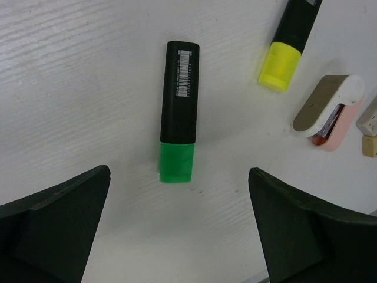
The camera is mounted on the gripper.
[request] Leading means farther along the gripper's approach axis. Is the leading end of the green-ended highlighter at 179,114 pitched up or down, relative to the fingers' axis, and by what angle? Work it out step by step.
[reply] Ends: upper 181,41; lower 177,183
Axis, lower to upper (right, down, forward): [0.04, -0.98, -0.18]
Fingers: [0.00, -0.76, 0.65]
Result: Up by 51°.
